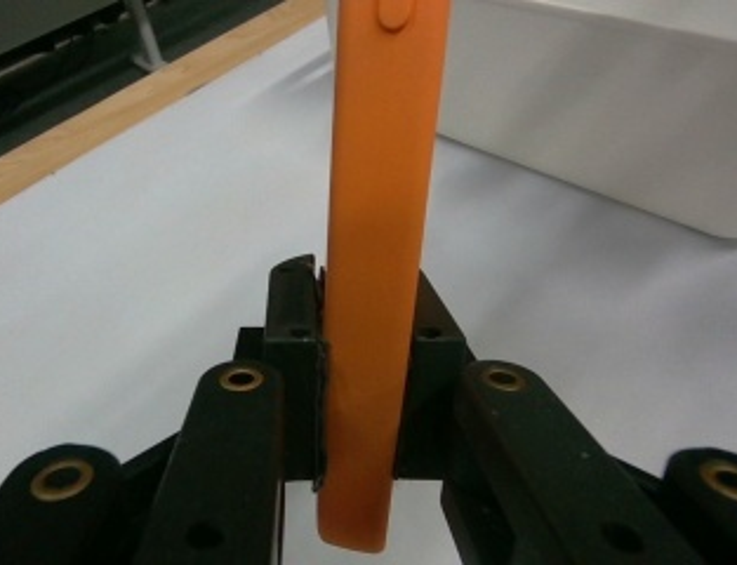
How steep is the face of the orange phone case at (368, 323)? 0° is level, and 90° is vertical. 60°
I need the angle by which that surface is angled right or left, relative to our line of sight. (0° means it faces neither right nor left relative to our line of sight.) 0°
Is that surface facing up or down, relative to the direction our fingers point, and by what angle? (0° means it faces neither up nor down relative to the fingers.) down by 3°
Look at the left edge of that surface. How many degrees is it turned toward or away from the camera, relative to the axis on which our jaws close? away by 8°
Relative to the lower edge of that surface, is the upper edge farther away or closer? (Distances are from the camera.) closer
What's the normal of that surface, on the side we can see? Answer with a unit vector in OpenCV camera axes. [0.00, 0.34, -0.94]
